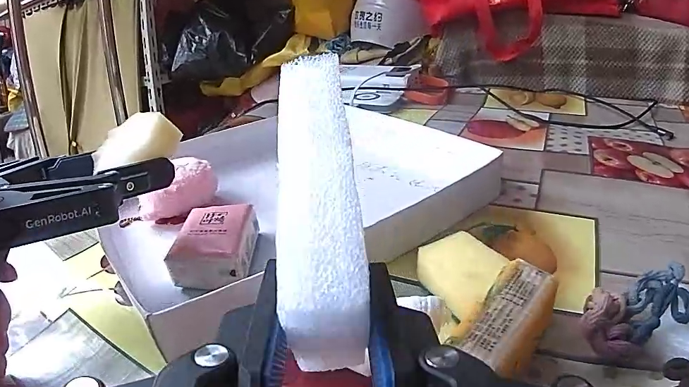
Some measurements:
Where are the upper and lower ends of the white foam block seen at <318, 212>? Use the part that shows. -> <310, 54> and <326, 369>
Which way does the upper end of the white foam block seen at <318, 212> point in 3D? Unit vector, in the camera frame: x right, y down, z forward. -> [-0.08, -0.79, 0.60]
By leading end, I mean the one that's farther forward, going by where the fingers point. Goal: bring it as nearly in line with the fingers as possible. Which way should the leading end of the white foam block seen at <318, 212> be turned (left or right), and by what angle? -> Turn it 4° right
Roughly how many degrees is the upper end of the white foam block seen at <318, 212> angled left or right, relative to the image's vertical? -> 3° left
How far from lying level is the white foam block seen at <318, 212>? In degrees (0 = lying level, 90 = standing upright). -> 25°
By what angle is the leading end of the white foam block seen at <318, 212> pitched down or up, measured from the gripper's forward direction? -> 34° up
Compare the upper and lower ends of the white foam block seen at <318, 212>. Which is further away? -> The upper end
